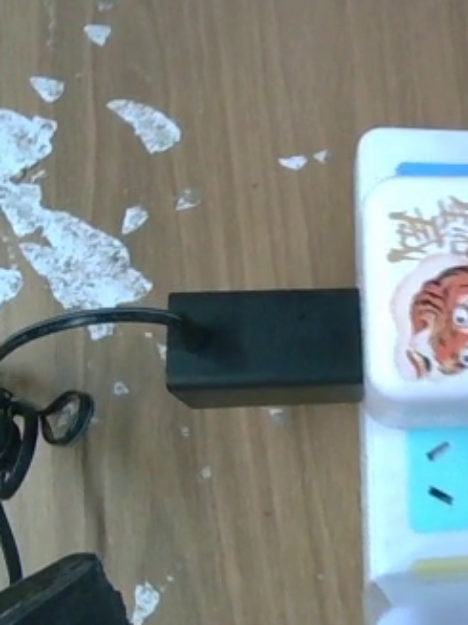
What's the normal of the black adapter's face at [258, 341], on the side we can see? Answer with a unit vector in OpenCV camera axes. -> [-0.16, -0.24, -0.96]
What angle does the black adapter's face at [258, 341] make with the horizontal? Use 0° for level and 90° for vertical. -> 3 deg.
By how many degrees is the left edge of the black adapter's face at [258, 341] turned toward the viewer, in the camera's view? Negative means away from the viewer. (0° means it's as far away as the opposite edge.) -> -8
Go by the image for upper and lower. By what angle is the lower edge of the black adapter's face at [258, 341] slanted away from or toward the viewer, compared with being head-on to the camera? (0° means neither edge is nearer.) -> Toward by 12 deg.
